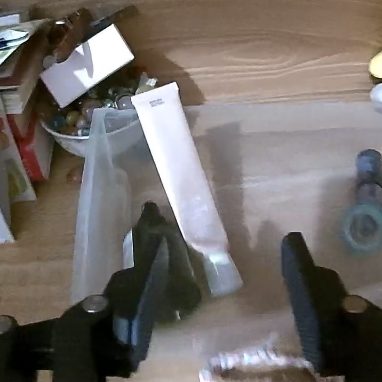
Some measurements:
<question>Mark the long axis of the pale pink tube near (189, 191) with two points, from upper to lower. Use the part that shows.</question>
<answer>(153, 88) and (228, 293)</answer>
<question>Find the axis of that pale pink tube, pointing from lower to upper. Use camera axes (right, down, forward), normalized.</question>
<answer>x=-0.34, y=-0.92, z=0.19</answer>
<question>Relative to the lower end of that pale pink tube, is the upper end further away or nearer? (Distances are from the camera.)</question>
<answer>Further away.</answer>
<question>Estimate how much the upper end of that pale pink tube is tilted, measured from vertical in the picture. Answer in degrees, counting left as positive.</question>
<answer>20</answer>
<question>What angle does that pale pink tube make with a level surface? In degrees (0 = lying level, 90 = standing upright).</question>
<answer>28 deg.</answer>
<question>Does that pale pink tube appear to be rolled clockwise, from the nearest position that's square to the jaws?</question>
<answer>No.</answer>
